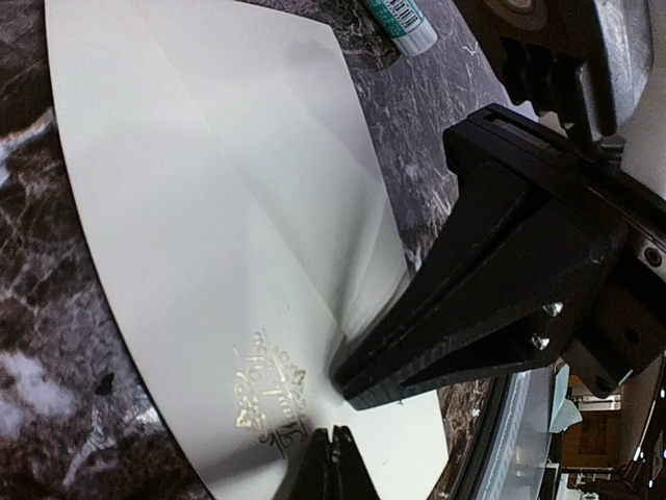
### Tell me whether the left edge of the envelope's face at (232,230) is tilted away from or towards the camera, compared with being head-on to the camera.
towards

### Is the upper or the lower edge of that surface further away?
upper

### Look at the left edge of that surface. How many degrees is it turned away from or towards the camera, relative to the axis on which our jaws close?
towards by 50°

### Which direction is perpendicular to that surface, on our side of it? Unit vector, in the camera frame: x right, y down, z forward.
[0.76, -0.13, -0.63]

